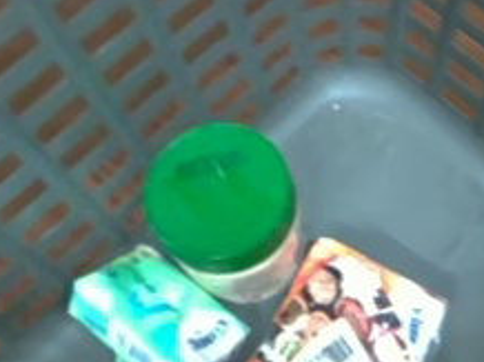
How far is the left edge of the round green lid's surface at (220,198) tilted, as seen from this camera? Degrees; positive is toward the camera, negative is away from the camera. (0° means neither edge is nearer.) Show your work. Normal (right, down, forward): x=-0.18, y=-0.33, z=-0.93
Result: -13
